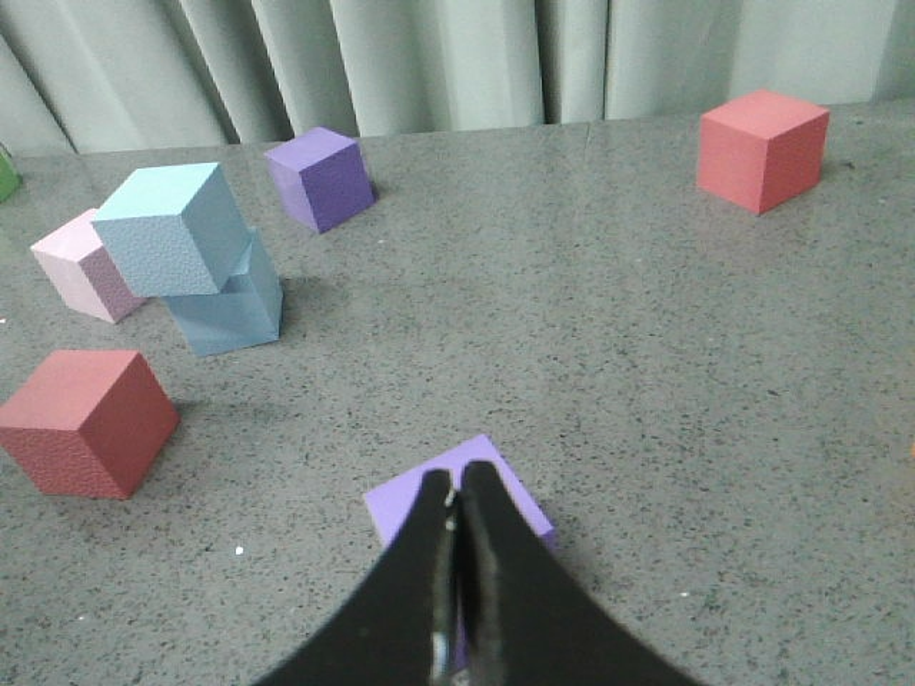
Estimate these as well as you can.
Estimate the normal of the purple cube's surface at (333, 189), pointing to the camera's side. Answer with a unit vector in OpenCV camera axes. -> x=0.67, y=0.40, z=-0.63
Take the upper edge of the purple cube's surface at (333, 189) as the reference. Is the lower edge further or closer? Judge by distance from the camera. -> Further.
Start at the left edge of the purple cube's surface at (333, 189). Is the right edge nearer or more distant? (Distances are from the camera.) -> More distant.
